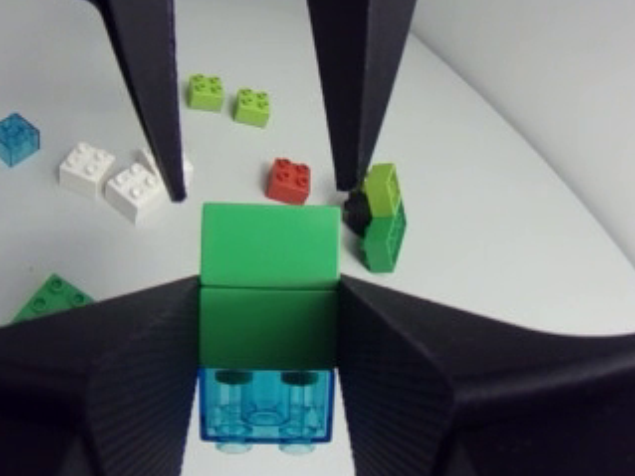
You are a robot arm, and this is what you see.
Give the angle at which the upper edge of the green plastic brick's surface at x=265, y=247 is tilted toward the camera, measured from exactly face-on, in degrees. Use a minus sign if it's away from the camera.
-1

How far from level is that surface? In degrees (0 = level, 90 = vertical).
40 deg

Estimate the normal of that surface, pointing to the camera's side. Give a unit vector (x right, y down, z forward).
x=0.16, y=-0.04, z=-0.99

